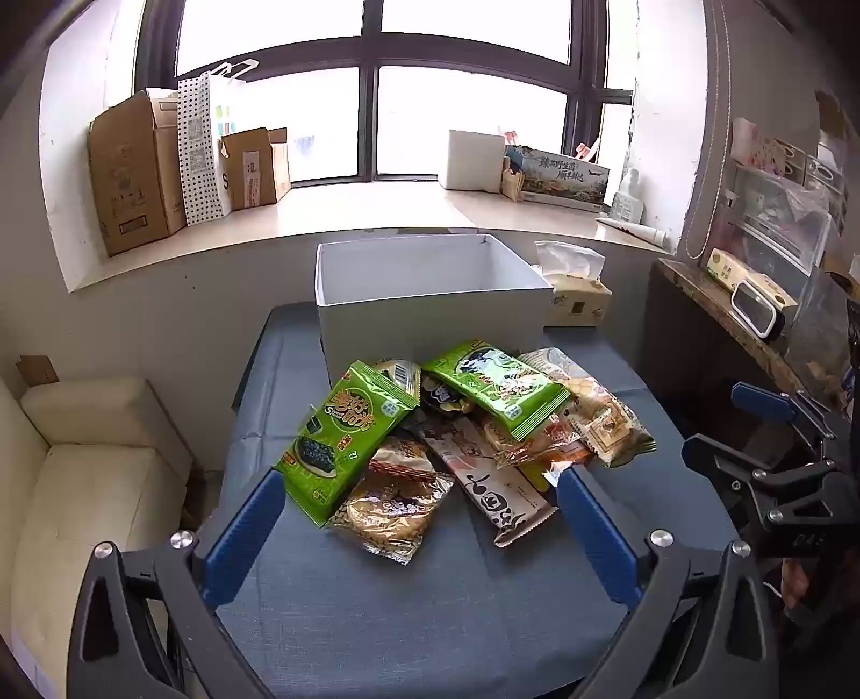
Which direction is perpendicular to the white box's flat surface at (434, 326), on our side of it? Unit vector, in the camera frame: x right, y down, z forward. x=0.27, y=0.60, z=-0.76
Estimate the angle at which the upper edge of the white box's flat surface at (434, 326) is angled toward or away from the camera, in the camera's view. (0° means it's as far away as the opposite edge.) toward the camera by 34°
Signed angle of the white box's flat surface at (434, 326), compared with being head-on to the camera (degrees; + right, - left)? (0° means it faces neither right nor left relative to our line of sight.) 20
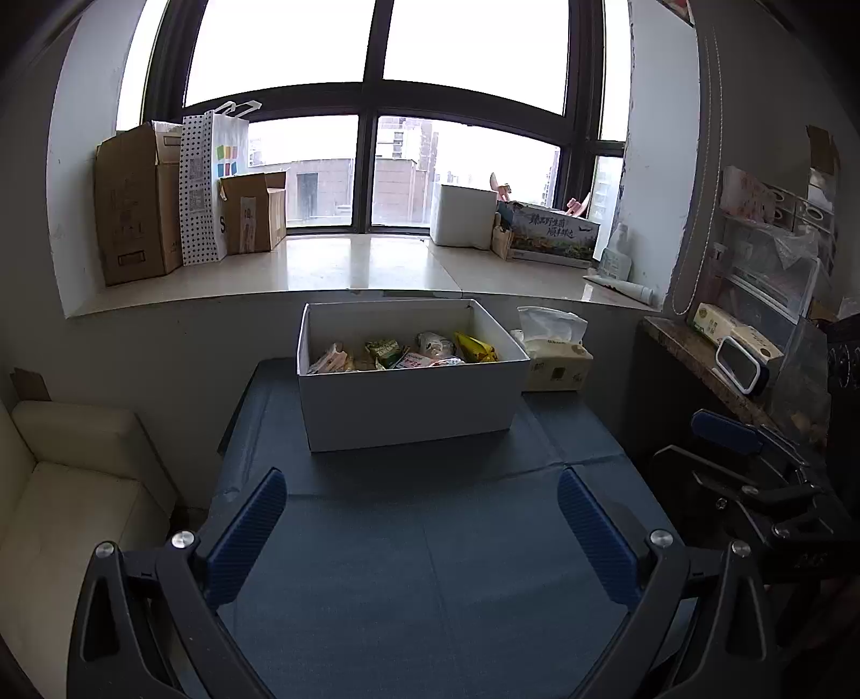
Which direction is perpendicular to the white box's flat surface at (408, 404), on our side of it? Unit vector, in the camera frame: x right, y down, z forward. x=0.27, y=0.49, z=-0.83
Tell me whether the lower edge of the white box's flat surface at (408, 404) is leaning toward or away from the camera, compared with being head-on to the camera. away from the camera
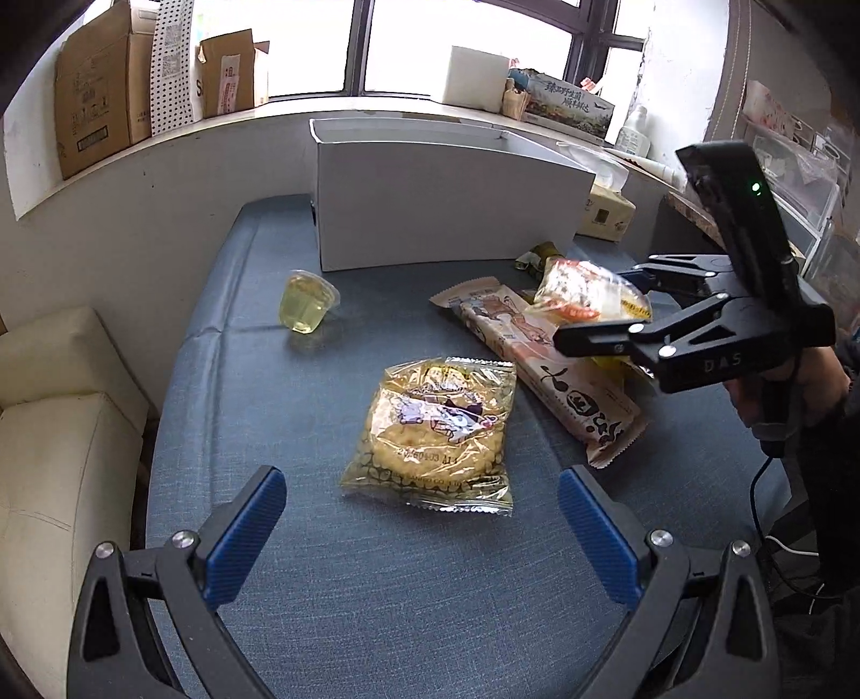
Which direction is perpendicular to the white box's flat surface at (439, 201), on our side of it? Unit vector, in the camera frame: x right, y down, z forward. x=0.33, y=0.71, z=-0.62
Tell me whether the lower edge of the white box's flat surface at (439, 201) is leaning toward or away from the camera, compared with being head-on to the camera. away from the camera
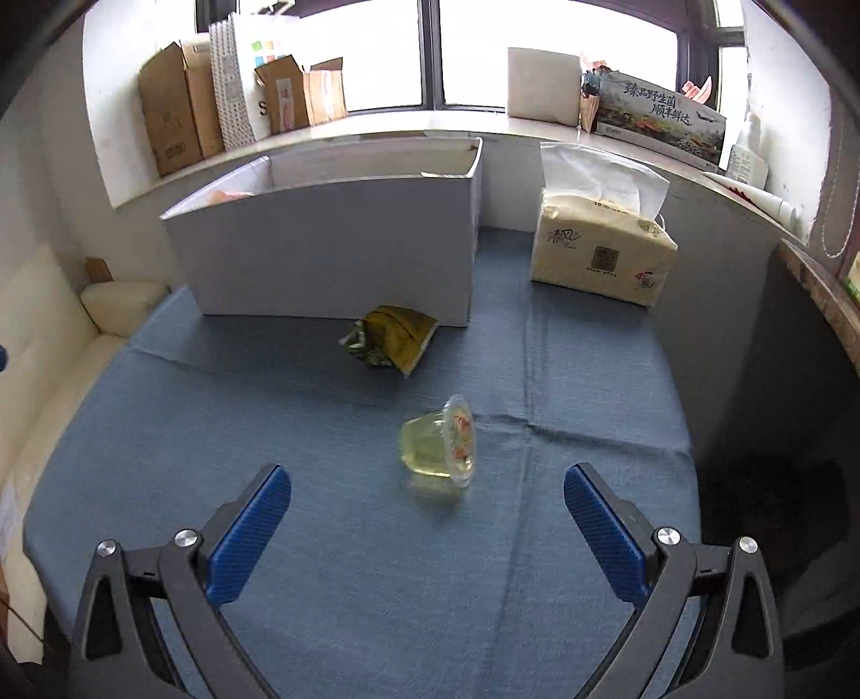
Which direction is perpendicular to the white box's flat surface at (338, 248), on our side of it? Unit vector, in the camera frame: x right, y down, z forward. x=-0.16, y=0.69, z=-0.70
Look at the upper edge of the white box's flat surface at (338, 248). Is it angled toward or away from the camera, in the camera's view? toward the camera
